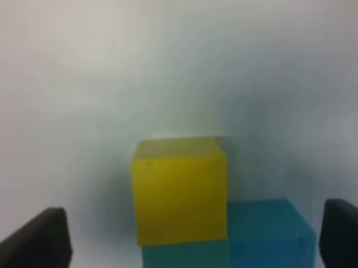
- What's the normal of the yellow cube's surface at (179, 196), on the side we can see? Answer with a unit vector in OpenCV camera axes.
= [0.06, 0.23, -0.97]
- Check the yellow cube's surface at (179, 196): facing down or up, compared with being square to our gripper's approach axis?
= up
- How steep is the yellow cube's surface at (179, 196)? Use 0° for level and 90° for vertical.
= 2 degrees
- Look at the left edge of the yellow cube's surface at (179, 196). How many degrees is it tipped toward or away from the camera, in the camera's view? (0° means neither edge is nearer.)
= 4 degrees toward
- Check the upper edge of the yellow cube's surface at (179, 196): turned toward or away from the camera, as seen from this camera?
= toward
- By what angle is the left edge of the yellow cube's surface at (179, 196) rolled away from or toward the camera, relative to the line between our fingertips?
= 2 degrees toward
